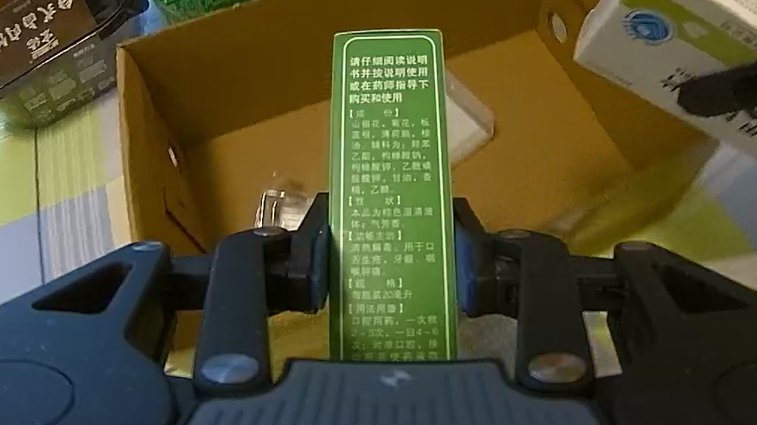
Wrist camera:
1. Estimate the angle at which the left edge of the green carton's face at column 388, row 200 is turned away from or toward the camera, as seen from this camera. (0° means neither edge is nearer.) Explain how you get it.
Normal (right, down, forward): [-0.04, -0.22, -0.98]
Result: Away by 1 degree
